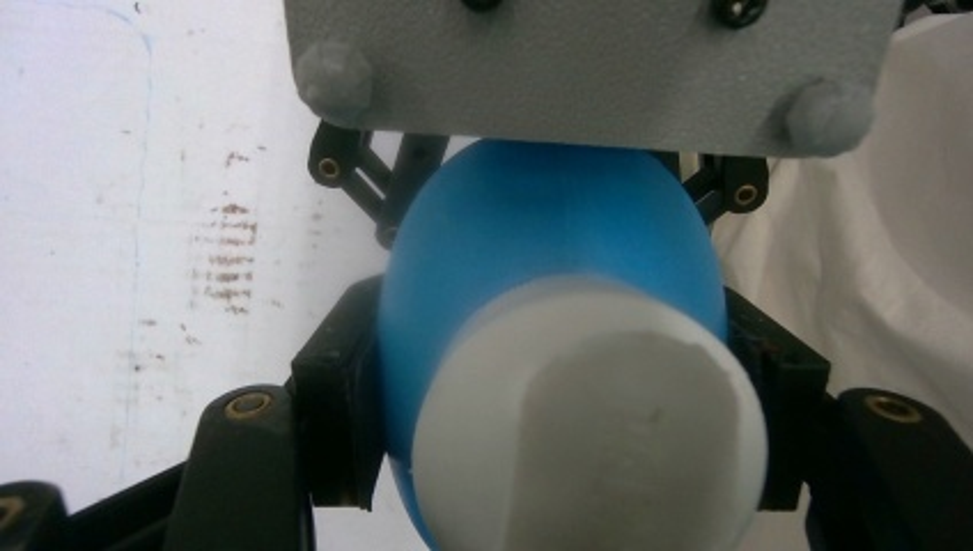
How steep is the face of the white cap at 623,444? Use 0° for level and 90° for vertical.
3°
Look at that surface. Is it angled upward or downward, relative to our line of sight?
Down
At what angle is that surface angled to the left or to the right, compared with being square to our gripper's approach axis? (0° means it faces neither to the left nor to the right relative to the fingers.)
1° right
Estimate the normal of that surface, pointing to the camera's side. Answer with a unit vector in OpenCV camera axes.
(0.02, 0.11, -0.99)
